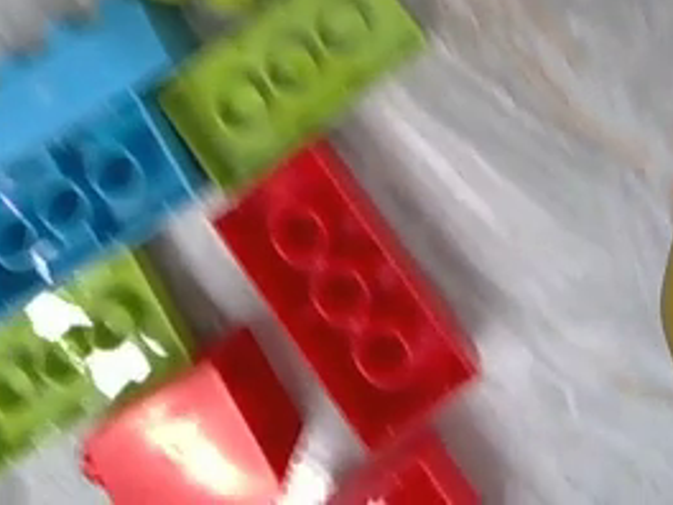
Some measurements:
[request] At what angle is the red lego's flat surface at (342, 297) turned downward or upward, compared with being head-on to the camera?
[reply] Down by 13 deg
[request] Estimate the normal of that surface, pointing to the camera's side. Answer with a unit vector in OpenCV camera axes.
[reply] [-0.08, 0.19, -0.98]
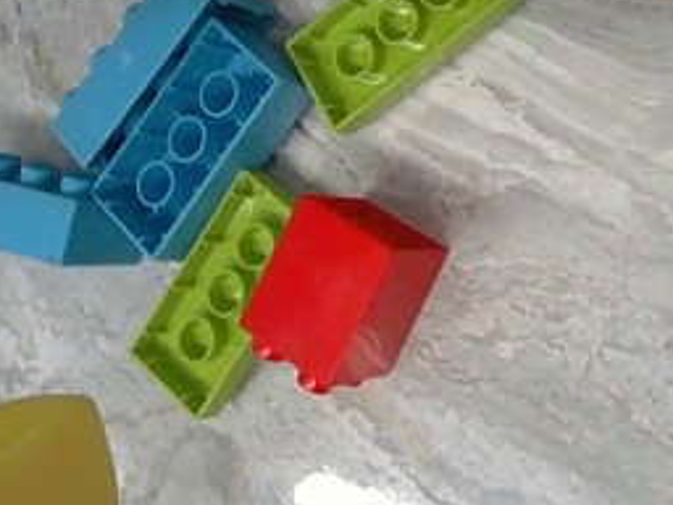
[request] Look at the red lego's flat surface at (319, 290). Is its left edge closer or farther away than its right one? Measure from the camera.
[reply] Farther away
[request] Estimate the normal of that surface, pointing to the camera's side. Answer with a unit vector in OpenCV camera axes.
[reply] [-0.52, -0.01, -0.85]
